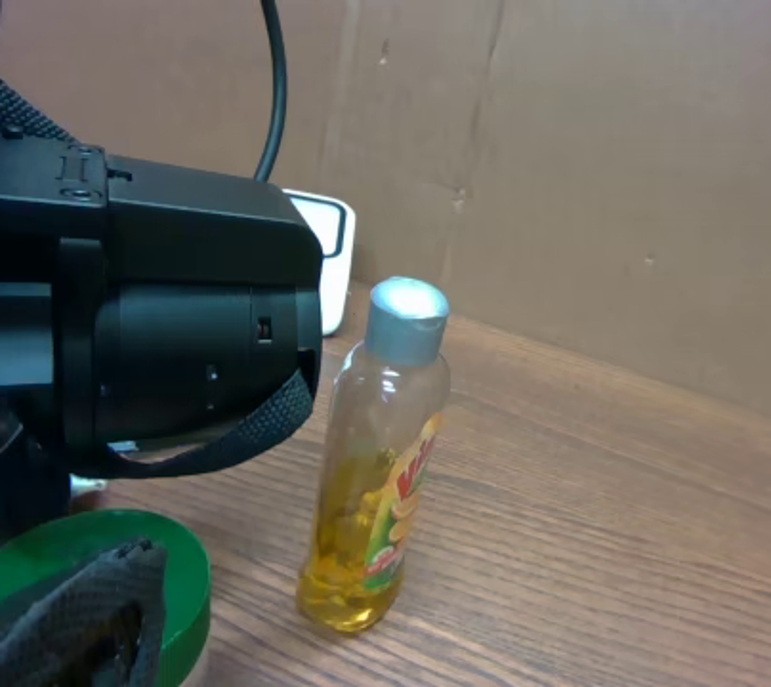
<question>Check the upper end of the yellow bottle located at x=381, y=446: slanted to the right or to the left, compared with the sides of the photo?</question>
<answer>right</answer>
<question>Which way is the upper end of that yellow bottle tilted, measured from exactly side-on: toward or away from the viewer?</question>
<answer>toward</answer>
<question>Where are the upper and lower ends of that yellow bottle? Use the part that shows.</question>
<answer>x=417, y=280 and x=342, y=630</answer>
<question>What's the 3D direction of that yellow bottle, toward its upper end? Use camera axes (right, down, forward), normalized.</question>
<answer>x=0.18, y=-0.91, z=-0.37</answer>
